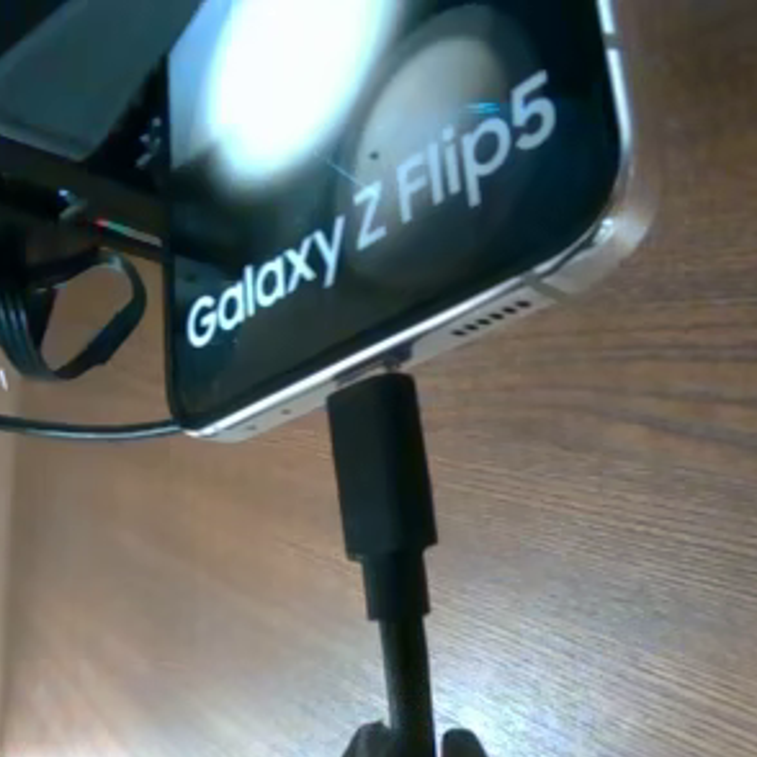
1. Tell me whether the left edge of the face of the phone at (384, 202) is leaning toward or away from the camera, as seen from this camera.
away
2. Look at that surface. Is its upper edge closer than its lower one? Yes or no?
no
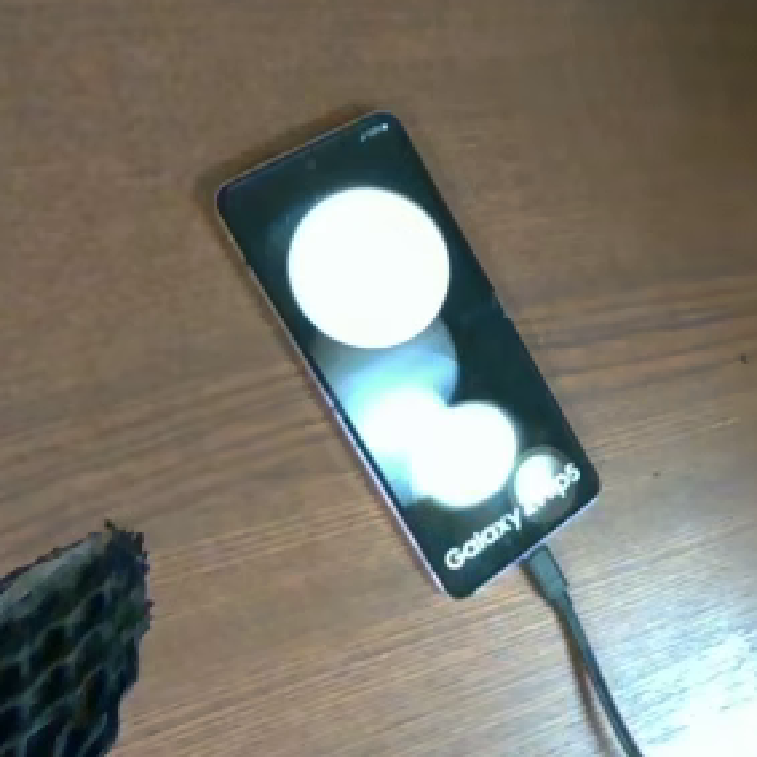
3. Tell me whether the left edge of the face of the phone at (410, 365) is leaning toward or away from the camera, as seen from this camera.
toward
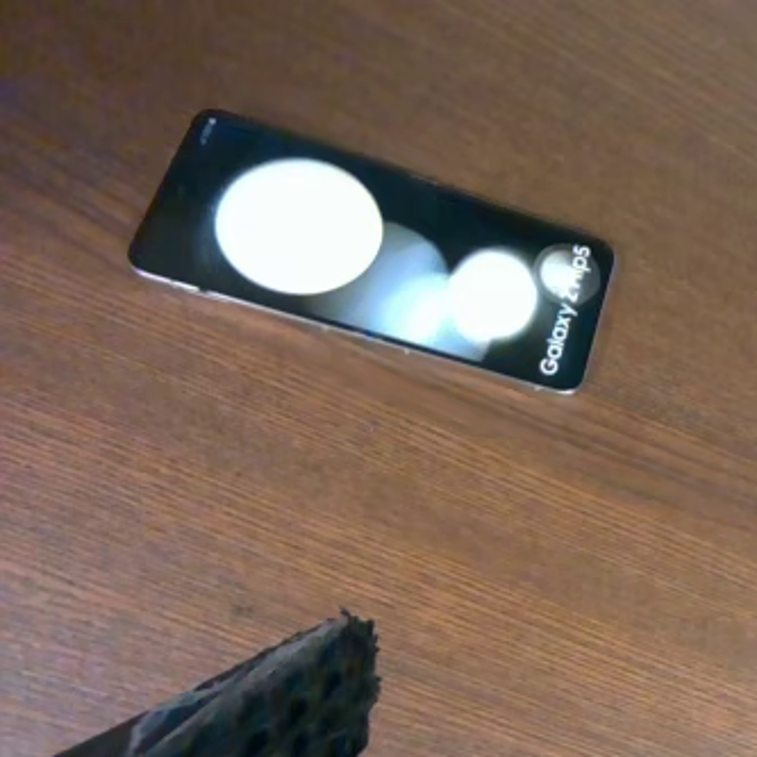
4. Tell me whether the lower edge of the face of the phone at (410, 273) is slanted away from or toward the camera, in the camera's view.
toward
